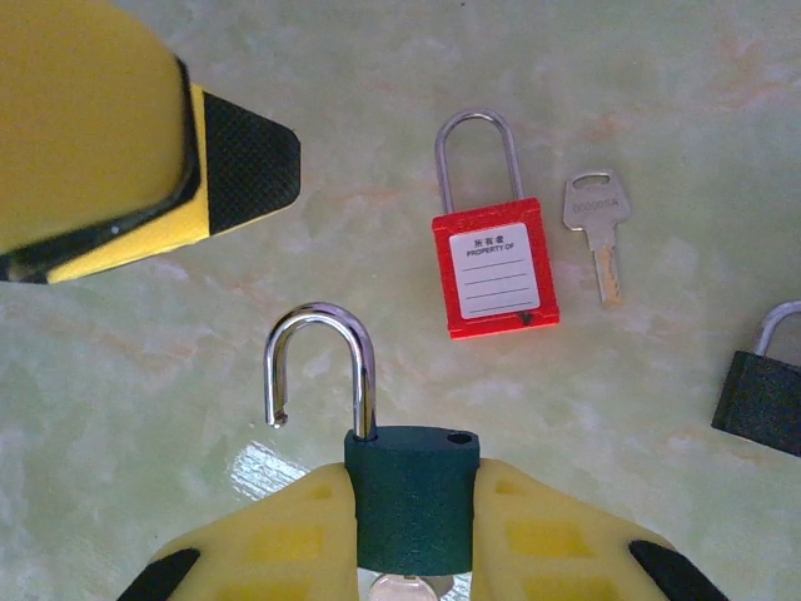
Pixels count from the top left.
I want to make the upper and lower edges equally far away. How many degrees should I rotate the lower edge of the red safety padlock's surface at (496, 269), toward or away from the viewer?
turn it 7 deg away from the viewer

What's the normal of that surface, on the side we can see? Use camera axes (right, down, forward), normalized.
[-0.23, -0.06, -0.97]

